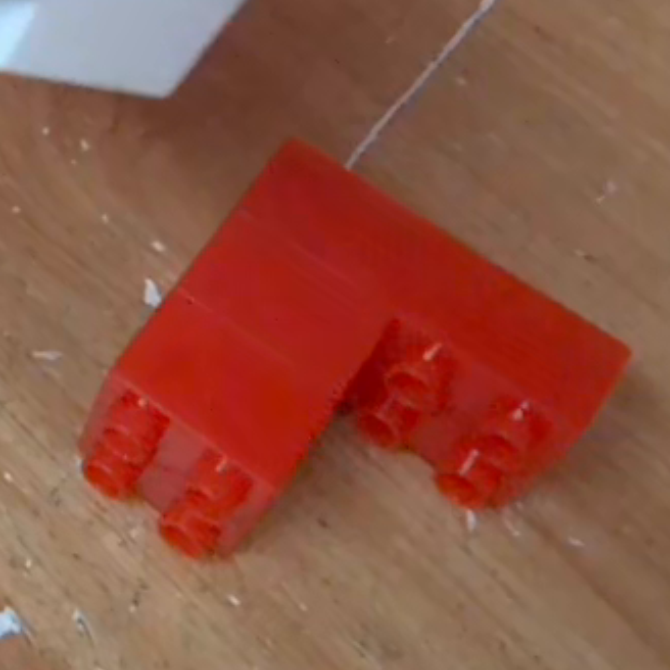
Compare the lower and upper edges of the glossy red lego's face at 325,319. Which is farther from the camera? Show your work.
Normal (right, down, forward): [0.31, -0.48, -0.82]
Result: The upper edge.
